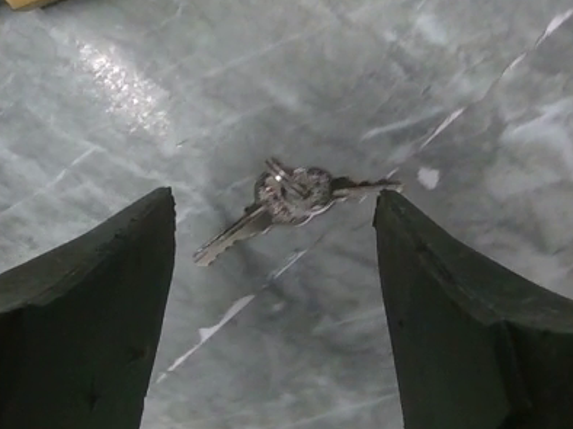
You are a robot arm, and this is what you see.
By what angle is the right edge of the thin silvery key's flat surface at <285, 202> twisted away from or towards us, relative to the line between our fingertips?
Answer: towards us by 2 degrees
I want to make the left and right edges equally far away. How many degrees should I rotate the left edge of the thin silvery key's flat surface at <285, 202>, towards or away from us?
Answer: turn it towards us by 4 degrees
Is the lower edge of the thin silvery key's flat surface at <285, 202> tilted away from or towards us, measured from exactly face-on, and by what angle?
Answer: away from us by 16 degrees
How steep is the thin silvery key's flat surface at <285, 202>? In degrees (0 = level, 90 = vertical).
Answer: 1 degree
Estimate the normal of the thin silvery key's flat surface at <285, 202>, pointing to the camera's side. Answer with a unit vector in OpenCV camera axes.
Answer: [-0.07, 0.30, -0.95]
